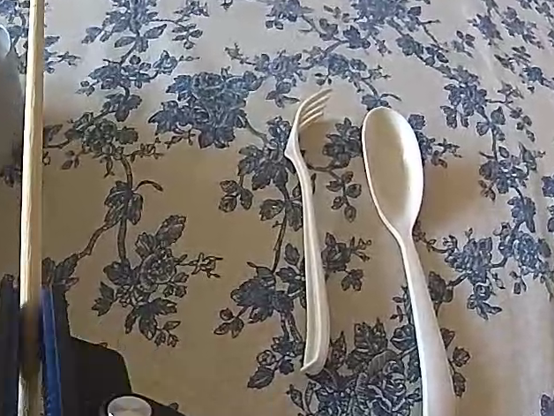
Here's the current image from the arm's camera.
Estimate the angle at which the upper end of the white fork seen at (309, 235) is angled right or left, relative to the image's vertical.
7° left
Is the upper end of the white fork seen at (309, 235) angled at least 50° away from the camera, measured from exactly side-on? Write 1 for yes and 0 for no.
0
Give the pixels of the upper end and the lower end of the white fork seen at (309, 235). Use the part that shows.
(286, 97) and (321, 375)
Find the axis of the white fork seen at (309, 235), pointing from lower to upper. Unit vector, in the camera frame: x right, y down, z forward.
(-0.10, -0.81, 0.58)
